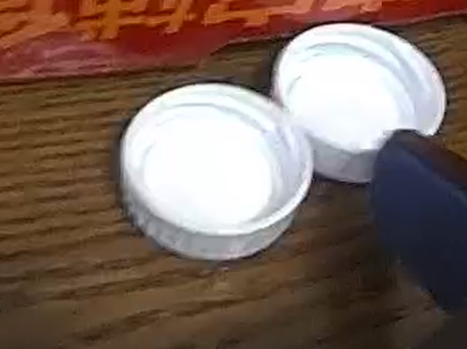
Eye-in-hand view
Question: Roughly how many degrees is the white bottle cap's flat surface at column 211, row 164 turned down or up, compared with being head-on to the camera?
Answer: 35 degrees up.

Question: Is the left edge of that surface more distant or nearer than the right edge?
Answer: Nearer.

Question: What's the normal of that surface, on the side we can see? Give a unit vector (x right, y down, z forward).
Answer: x=0.22, y=-0.55, z=-0.81

